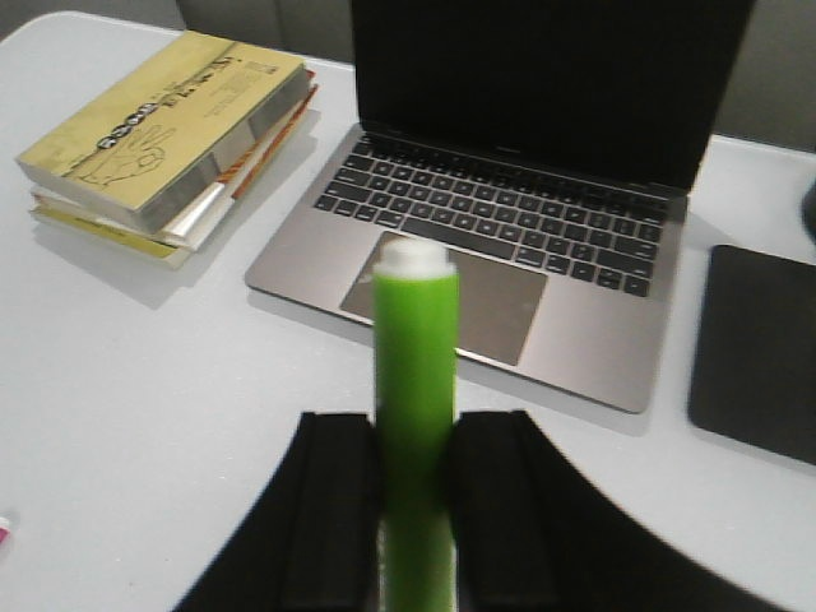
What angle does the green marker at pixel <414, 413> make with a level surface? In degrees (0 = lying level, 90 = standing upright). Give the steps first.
Ends: upper <414, 238>; lower <414, 611>
Axis, lower to upper (right, down, forward): [0.00, -0.95, -0.32]
Up: [-0.05, -0.60, -0.80]
Result: 55°.
